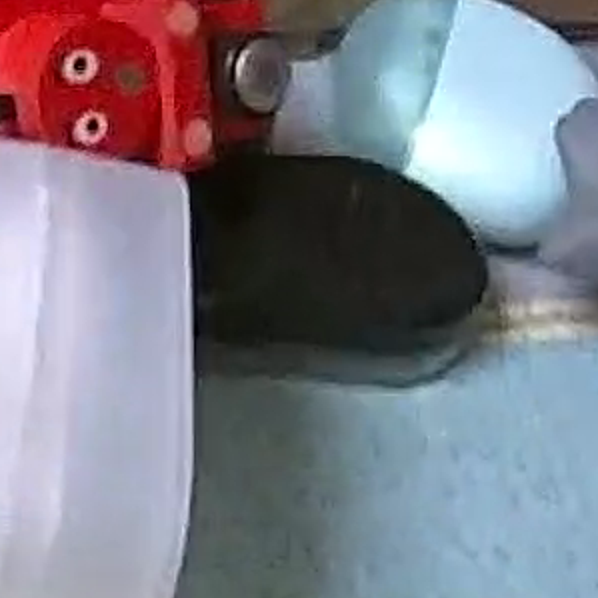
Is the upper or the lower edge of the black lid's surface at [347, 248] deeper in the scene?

the upper edge

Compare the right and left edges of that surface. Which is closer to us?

the left edge

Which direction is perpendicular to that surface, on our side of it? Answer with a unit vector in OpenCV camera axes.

[0.30, -0.71, -0.63]

